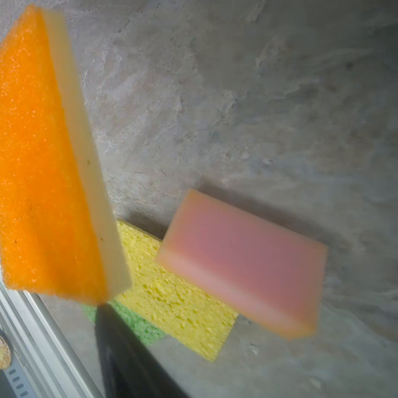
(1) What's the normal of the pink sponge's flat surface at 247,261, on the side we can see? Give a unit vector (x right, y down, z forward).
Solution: (0.32, -0.52, -0.79)
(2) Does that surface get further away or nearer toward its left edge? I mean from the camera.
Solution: nearer
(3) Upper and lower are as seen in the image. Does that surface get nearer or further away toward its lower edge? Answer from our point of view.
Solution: nearer
